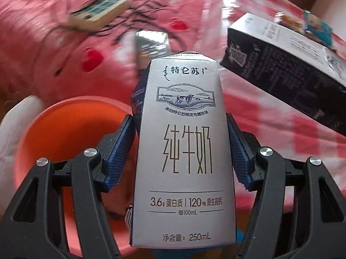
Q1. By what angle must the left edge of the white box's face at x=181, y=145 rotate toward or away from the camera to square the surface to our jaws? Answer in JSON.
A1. {"turn": "away", "degrees": 6}

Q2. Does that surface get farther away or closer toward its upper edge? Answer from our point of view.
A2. Farther away.

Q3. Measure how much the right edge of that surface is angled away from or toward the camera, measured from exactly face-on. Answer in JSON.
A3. {"direction": "away", "degrees": 8}

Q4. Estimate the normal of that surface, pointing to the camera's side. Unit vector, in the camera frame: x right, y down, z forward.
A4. x=0.09, y=-0.40, z=-0.91

